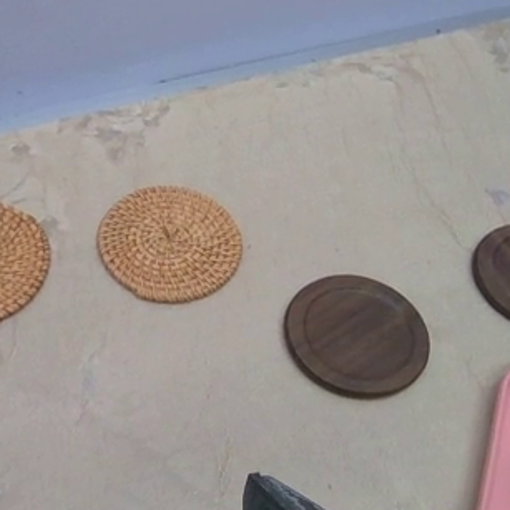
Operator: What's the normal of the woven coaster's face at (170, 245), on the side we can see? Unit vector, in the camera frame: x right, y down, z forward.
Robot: [0.17, -0.63, -0.75]
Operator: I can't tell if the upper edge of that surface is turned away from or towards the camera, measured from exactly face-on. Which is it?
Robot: Away from the camera.
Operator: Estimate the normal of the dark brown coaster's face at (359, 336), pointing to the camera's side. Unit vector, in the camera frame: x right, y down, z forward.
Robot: [0.18, -0.63, -0.76]
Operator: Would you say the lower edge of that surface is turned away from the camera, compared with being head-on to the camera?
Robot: No.
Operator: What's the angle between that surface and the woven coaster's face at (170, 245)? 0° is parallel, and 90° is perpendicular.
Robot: 1°.
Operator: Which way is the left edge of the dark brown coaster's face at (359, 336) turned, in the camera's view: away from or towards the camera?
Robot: Towards the camera.
